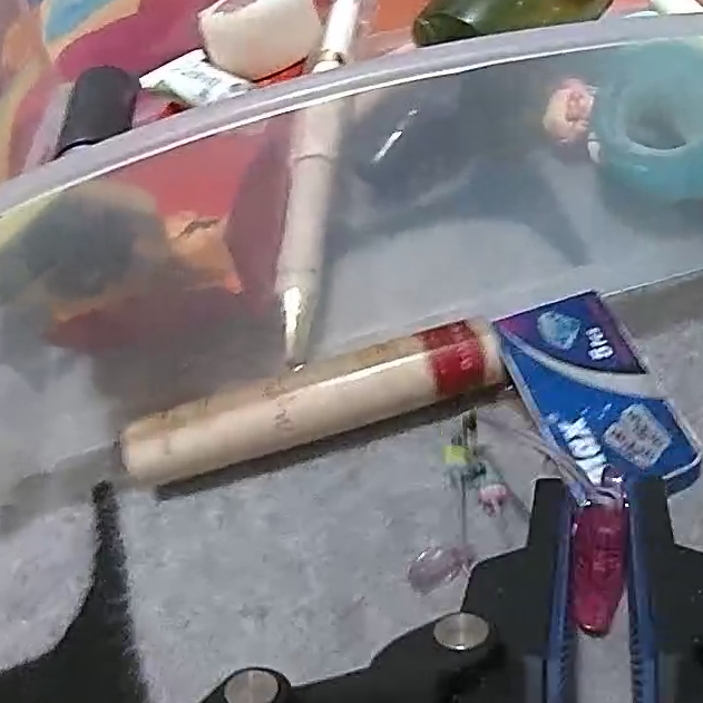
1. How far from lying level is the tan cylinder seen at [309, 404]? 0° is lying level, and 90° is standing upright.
0°
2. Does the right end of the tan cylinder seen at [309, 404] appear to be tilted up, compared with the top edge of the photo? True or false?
true
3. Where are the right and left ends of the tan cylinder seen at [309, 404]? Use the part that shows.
[497, 341] and [125, 468]
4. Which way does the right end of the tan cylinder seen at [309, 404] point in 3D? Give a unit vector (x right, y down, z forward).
(0.95, -0.31, -0.04)
